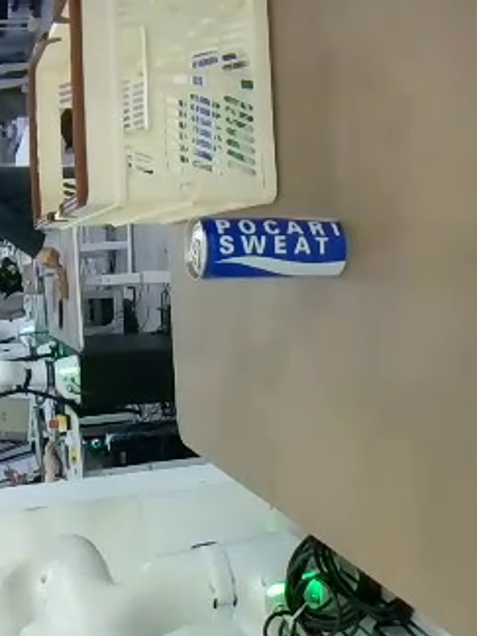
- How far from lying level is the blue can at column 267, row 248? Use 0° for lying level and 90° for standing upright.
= 88 degrees
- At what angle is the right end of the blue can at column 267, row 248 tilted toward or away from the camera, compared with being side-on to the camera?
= 25 degrees away
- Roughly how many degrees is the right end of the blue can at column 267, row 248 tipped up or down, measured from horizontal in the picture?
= 1 degree down
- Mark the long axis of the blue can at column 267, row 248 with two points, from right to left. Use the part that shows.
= column 346, row 251 and column 187, row 247
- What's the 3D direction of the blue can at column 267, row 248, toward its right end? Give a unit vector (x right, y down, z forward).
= (0.92, -0.02, 0.39)
